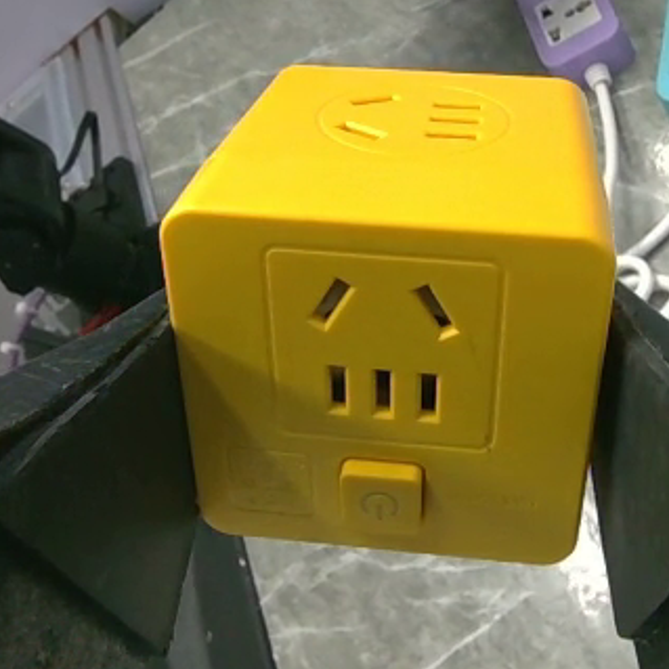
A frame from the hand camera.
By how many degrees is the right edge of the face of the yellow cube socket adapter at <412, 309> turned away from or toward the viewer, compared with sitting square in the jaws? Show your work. Normal (right, down, forward): [-0.19, 0.55, -0.81]
Line between the fingertips: [0.99, 0.01, -0.12]
Result: Toward by 4 deg.
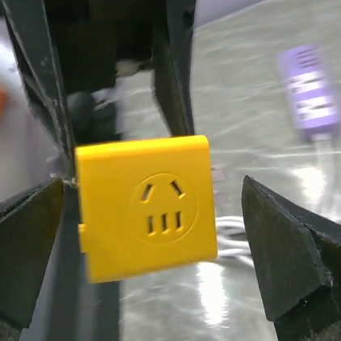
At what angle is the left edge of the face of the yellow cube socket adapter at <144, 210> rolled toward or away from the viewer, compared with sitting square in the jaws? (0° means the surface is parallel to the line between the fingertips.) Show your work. Normal (right, down, forward): [0.27, 0.09, -0.96]
Line between the fingertips: [1.00, 0.00, 0.02]
Result: Toward by 15 deg.
